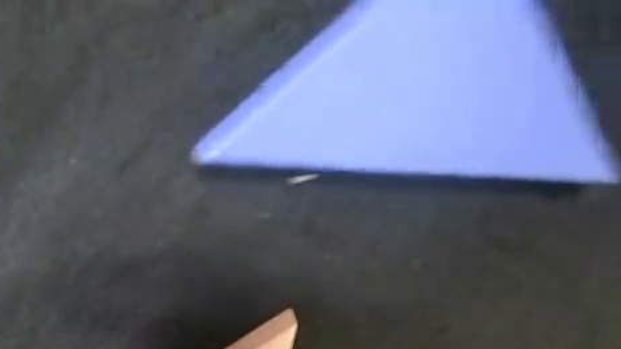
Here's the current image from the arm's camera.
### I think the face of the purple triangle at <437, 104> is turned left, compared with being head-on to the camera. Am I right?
no

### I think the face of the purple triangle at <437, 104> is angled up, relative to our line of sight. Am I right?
no

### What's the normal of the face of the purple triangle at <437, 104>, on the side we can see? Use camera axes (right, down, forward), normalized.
x=0.16, y=0.37, z=-0.92

